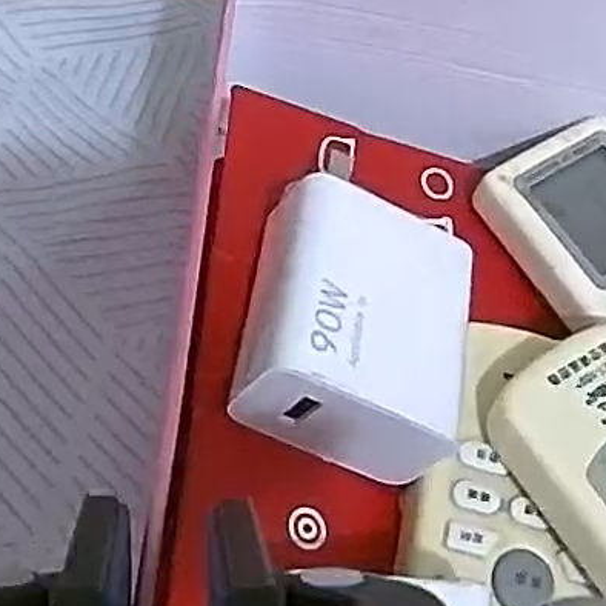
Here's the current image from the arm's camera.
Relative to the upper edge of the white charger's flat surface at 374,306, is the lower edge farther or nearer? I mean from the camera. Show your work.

Normal (right, down, forward): x=0.49, y=-0.46, z=-0.74
Result: Nearer.

